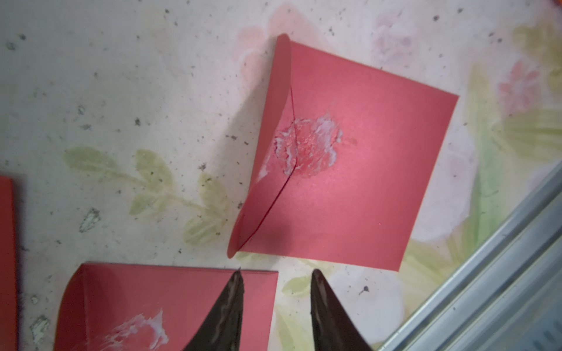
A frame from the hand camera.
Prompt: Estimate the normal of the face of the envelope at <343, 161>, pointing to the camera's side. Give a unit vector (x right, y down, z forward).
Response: (0.14, 0.23, -0.96)

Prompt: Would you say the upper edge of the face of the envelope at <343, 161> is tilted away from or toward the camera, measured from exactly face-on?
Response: toward the camera

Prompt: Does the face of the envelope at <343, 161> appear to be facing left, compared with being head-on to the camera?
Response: no

